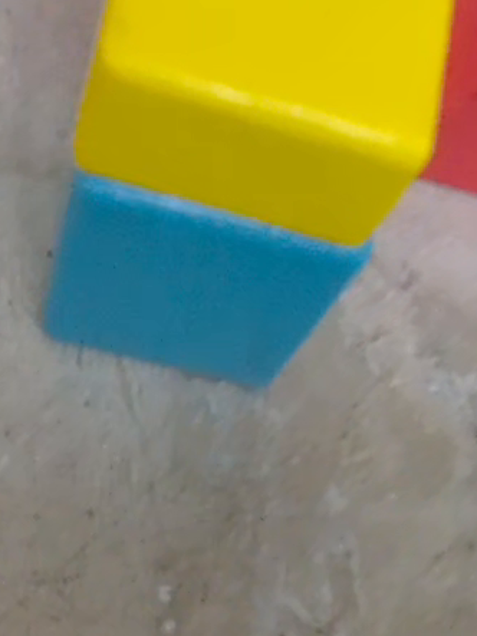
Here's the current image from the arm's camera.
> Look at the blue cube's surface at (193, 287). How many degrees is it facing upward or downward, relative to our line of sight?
59 degrees down
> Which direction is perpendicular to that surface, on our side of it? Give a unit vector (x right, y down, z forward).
[-0.12, 0.86, -0.49]
